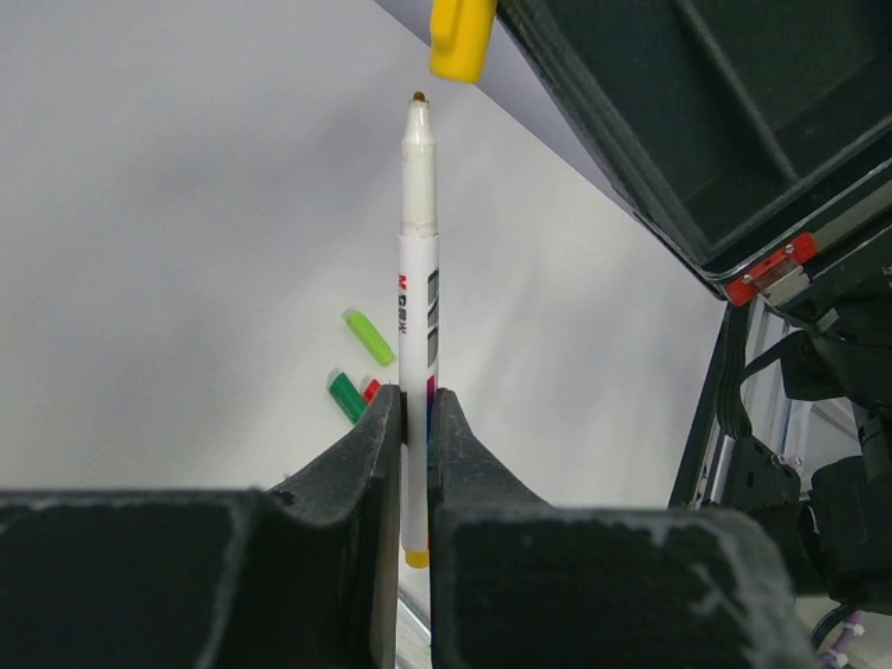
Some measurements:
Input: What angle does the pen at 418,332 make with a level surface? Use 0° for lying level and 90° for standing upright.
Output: 40 degrees
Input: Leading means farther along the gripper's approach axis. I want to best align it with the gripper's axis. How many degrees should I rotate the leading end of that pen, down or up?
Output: Turn it down by 56 degrees
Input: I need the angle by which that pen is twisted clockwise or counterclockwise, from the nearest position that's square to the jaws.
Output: Clockwise by 3 degrees
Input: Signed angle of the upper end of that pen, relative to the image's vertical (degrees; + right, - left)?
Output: 1
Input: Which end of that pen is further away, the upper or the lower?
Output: Lower
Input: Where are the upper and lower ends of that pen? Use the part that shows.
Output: 423,92 and 413,569
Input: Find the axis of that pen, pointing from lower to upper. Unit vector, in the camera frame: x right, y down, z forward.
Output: x=0.03, y=-0.96, z=-0.27
